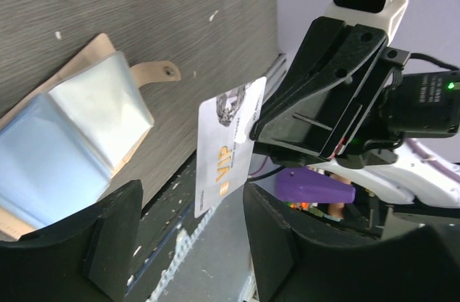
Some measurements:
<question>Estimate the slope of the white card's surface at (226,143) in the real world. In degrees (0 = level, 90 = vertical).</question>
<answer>20 degrees</answer>
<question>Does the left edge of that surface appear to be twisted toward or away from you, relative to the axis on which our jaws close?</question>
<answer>toward</answer>
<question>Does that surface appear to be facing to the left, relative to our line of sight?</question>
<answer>no</answer>
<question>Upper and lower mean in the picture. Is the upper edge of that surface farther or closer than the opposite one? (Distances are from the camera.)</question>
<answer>closer</answer>
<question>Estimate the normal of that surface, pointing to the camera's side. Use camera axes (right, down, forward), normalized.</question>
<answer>(0.75, 0.46, -0.48)</answer>
